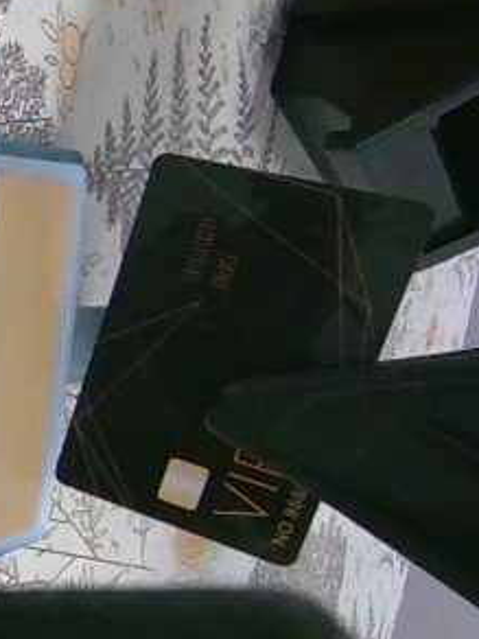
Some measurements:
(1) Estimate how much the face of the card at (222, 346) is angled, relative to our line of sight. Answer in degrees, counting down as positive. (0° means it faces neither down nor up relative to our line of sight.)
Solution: 7
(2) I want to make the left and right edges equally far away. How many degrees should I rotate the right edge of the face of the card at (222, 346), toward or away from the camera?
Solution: turn it 4° away from the camera
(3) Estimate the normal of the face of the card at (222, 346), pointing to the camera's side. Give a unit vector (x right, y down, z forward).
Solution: [-0.05, 0.10, -0.99]
